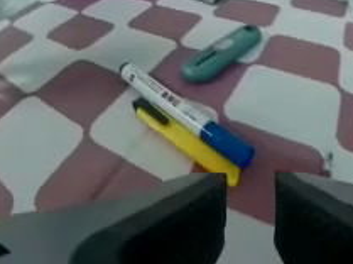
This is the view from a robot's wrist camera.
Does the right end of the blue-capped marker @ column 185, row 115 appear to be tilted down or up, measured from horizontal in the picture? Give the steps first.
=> Ends: right column 251, row 159; left column 122, row 66
Result: down
